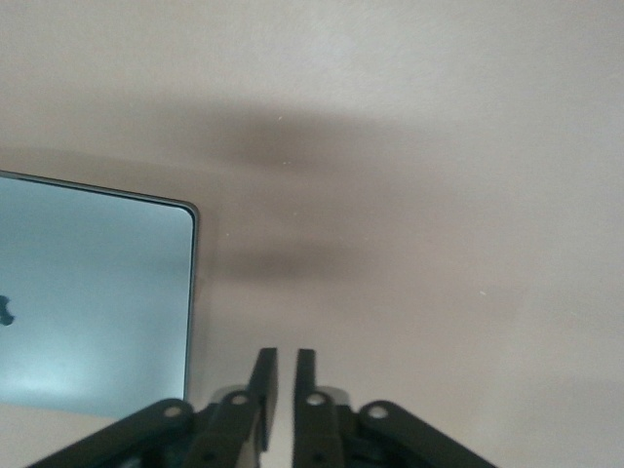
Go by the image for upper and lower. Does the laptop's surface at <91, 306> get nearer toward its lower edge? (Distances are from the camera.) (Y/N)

N

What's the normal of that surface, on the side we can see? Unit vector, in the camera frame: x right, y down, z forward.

[-0.02, 0.34, -0.94]

